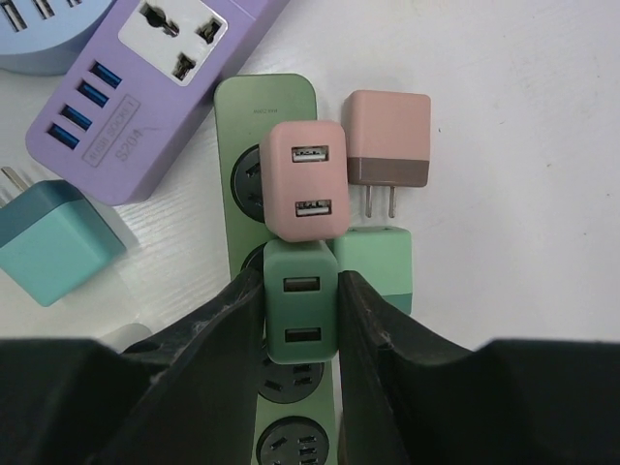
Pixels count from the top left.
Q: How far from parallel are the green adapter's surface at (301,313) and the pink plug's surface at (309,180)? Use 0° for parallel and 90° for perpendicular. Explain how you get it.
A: Normal (right, down, forward): [0.10, 0.13, -0.99]
Other normal: [0.16, 0.12, -0.98]
Result: 3 degrees
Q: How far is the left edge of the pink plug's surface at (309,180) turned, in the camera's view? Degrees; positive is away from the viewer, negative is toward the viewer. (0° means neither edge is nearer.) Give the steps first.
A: Normal (right, down, forward): [0.16, 0.12, -0.98]
Result: -9
